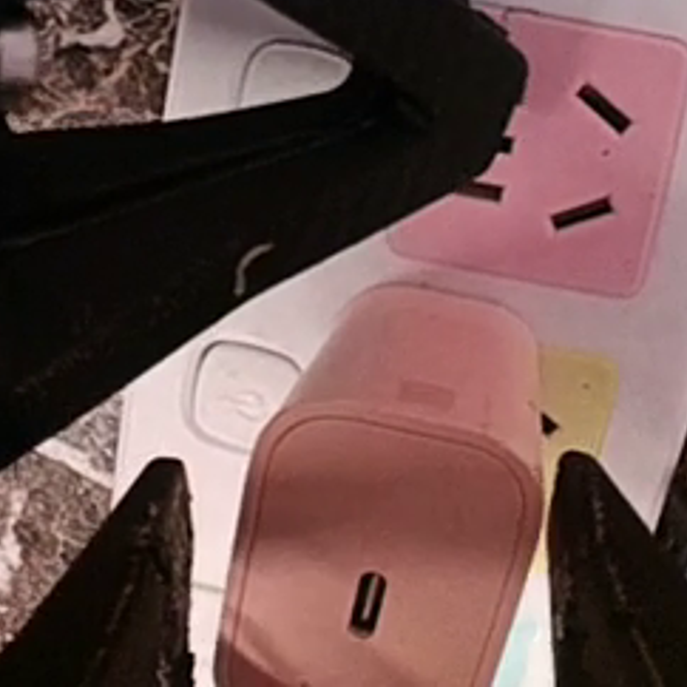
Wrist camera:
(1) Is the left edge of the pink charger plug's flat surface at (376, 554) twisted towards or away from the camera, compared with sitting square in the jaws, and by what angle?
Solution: away by 10 degrees
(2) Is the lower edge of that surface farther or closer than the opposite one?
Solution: farther
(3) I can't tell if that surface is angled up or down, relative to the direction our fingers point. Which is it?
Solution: up
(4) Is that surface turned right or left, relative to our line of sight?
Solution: left
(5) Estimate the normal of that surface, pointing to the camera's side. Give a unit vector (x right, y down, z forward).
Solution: [-0.21, 0.30, -0.93]
